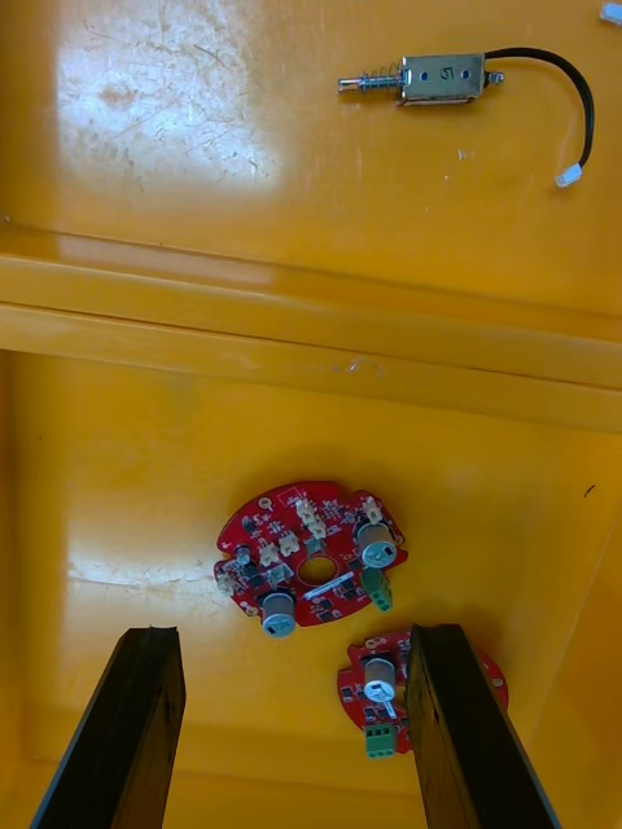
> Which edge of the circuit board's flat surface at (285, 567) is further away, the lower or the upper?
the lower edge
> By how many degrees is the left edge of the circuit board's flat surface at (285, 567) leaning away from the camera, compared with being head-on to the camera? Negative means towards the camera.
-5
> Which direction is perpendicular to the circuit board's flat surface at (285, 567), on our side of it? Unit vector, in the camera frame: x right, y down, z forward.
[0.11, 0.46, -0.88]
